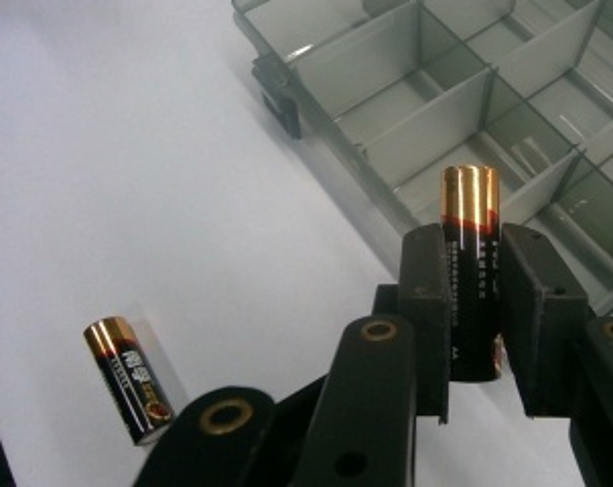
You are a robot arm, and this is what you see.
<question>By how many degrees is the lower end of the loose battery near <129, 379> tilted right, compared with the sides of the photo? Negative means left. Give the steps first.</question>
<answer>Ends: lower <158, 438>; upper <101, 319>
Result: 25</answer>
